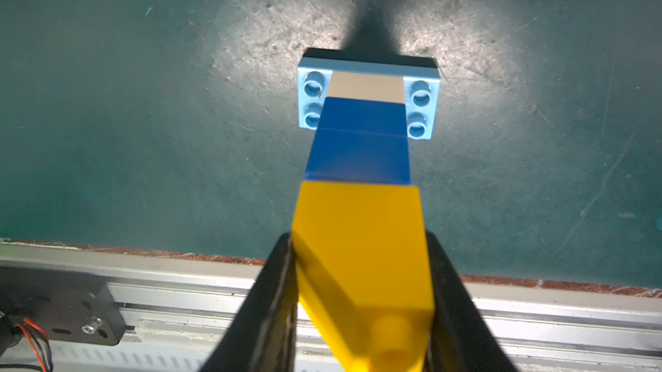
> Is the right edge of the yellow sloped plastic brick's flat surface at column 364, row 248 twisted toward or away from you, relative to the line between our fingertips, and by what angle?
Toward me by 2°.
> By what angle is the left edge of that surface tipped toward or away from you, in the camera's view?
0°.
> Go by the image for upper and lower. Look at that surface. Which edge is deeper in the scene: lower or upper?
The upper edge.
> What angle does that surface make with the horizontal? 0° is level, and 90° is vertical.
84°.
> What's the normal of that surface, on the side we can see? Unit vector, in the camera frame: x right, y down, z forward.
[-0.06, -0.63, -0.77]
